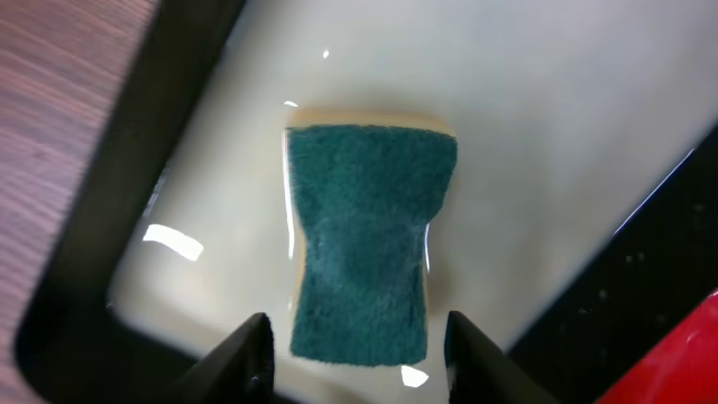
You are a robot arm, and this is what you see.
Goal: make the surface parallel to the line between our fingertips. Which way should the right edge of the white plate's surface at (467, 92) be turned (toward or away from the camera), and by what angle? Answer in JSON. {"turn": "toward", "degrees": 2}
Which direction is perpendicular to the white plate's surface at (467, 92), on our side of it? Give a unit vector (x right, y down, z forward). [0.03, 0.31, -0.95]
